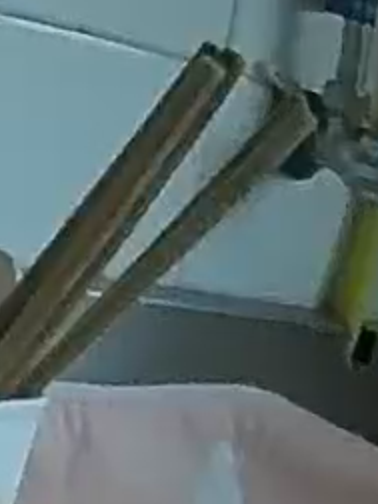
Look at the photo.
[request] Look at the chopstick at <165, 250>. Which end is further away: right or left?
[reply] the left end
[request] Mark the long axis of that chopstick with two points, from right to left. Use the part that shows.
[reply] <311, 103> and <15, 397>
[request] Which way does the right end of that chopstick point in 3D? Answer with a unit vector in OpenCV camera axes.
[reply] [0.72, -0.68, -0.16]
